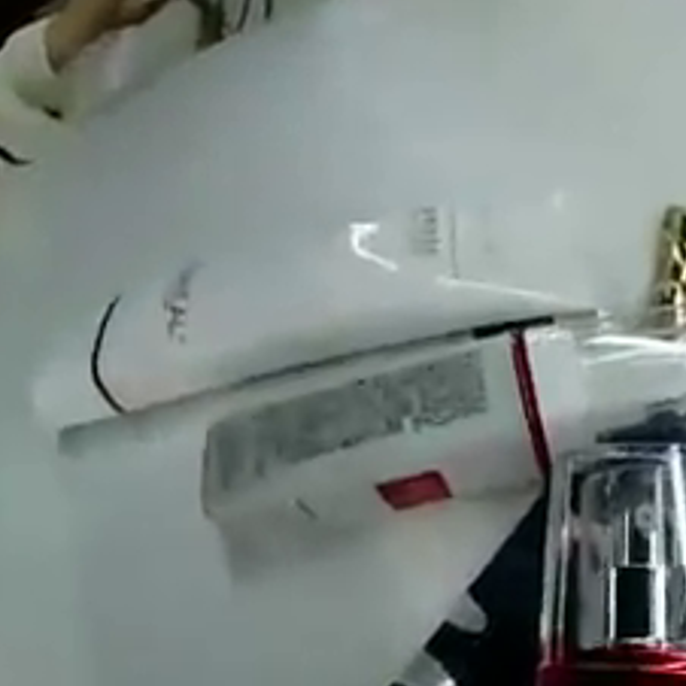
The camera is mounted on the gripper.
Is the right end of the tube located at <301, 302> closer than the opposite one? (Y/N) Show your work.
Ends: right <582, 249>; left <34, 393>
Axis, left to right (right, down, forward): x=0.97, y=-0.20, z=-0.15
Result: Y
